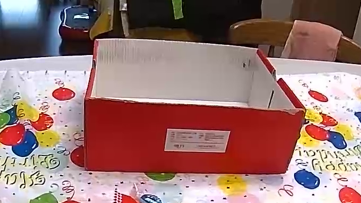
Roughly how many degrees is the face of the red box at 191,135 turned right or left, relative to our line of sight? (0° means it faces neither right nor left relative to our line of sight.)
Right by 10°

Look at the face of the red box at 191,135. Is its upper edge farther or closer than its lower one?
Closer

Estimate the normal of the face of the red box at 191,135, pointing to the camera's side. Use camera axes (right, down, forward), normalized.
(0.11, 0.53, -0.84)

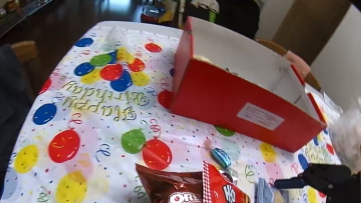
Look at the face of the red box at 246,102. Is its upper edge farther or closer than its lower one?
Closer

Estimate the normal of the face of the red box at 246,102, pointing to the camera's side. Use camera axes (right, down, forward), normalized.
(-0.07, 0.70, -0.71)

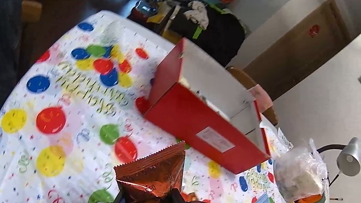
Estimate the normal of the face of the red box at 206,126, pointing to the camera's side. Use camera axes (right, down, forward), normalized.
(-0.12, 0.64, -0.76)

